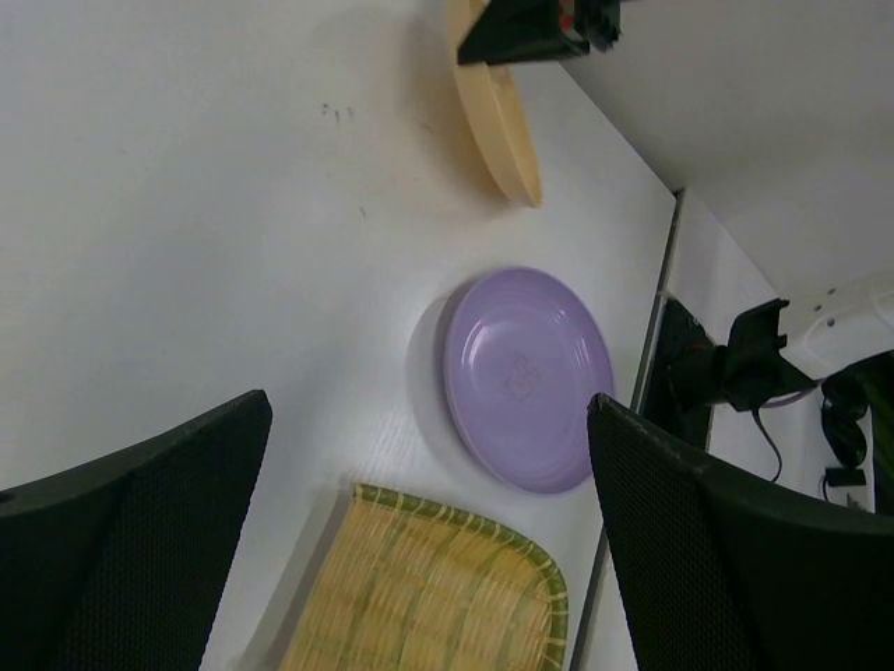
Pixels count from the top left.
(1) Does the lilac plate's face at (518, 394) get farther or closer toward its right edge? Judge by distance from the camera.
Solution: Farther.
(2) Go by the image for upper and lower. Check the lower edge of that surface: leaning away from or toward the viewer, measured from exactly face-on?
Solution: Toward the viewer.
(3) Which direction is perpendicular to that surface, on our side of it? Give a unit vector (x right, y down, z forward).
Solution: [0.59, -0.22, -0.78]
